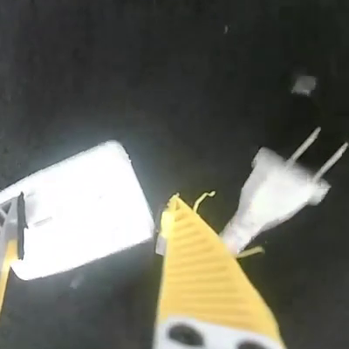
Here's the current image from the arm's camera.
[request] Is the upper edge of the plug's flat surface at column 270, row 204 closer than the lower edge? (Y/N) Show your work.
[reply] Normal (right, down, forward): x=0.03, y=0.38, z=-0.92
Result: Y
